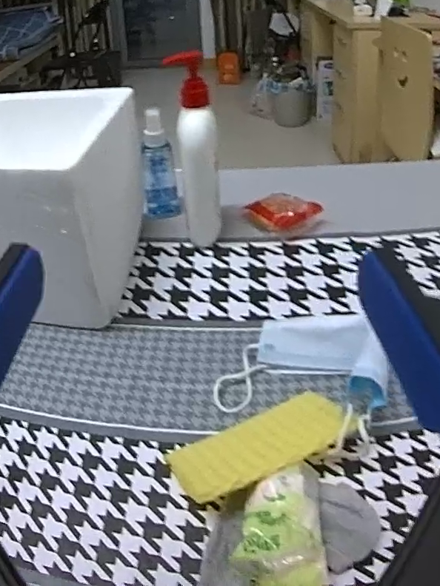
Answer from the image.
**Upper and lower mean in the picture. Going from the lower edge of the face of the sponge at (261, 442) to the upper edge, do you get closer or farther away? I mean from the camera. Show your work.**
Normal (right, down, forward): [-0.35, -0.92, -0.19]
Result: Farther away.

